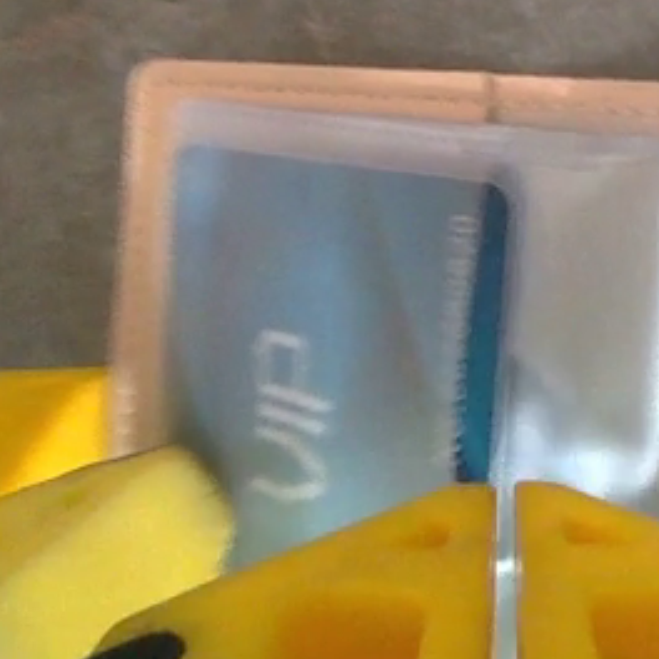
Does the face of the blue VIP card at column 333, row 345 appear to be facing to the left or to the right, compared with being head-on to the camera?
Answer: Left
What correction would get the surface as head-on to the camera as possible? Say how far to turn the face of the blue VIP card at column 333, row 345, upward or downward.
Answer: Turn it up by 6 deg
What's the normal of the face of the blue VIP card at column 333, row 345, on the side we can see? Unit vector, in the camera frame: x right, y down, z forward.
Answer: (-0.68, 0.06, -0.73)
